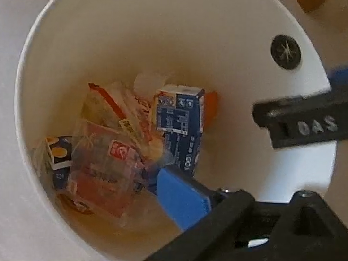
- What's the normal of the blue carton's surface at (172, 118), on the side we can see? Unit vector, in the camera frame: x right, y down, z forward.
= [-0.23, 0.25, -0.94]
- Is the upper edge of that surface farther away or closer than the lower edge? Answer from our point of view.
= closer
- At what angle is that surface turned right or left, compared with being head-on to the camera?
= 14° left
